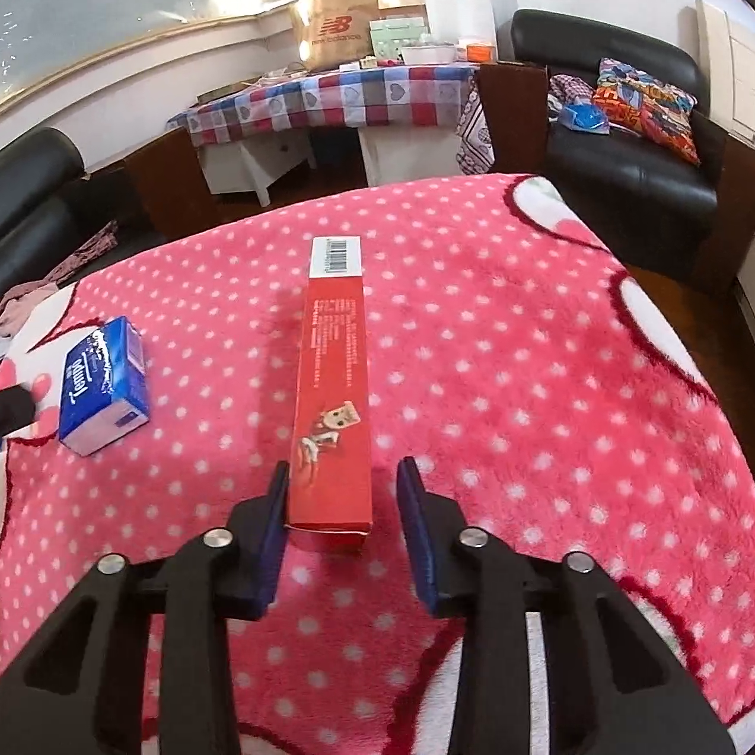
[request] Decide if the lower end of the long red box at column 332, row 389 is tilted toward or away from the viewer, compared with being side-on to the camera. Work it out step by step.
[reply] Ends: lower column 328, row 543; upper column 337, row 235
Axis, upper to lower (right, down, forward): [0.05, 0.81, -0.59]
Result: Toward the viewer
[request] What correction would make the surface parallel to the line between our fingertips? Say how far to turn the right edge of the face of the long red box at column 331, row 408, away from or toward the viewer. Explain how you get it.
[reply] Normal (right, down, forward): [-0.02, -0.59, -0.81]
Line between the fingertips: [1.00, 0.00, 0.09]
Result: Turn it away from the viewer by 6°
